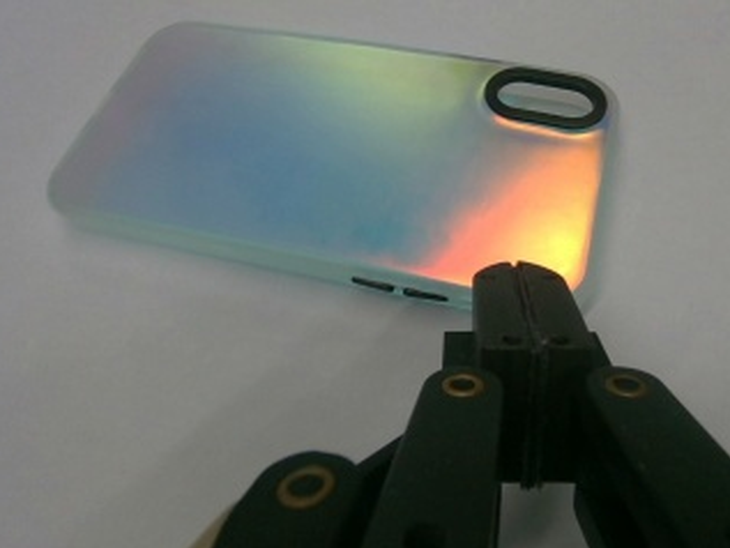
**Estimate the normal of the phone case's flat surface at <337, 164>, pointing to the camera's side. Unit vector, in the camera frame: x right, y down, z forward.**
[-0.24, -0.44, -0.87]

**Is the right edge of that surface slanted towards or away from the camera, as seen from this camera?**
towards the camera

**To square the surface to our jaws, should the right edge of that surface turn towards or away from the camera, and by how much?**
turn it away from the camera by 4 degrees

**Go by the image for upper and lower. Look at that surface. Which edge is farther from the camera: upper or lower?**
the upper edge

